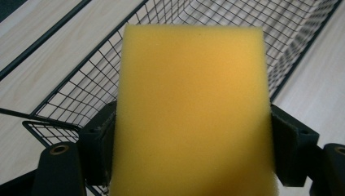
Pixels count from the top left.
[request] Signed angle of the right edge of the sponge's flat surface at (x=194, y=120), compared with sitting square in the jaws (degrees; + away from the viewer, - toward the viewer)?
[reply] 1
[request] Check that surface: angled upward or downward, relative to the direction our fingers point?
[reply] up
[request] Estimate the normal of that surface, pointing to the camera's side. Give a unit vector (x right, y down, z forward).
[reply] x=0.02, y=-0.14, z=-0.99
